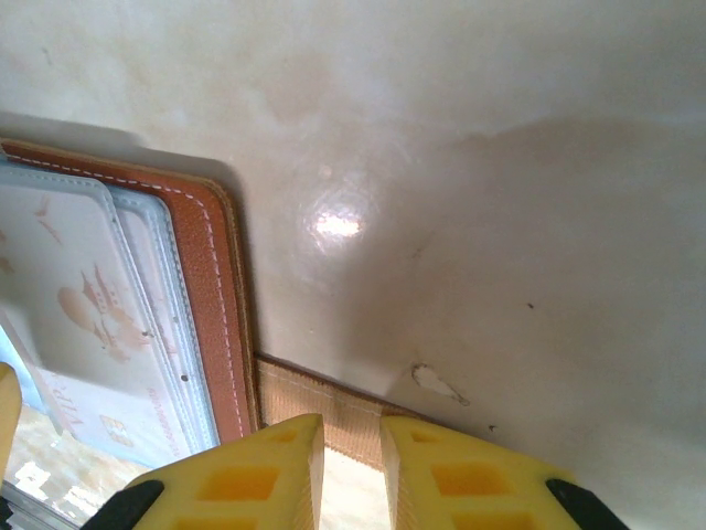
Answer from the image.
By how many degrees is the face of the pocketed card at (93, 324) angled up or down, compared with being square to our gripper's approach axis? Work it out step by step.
Normal (right, down, forward): x=-0.34, y=0.51, z=-0.79
Fingers: x=0.00, y=-0.42, z=0.91
Result: down by 8 degrees
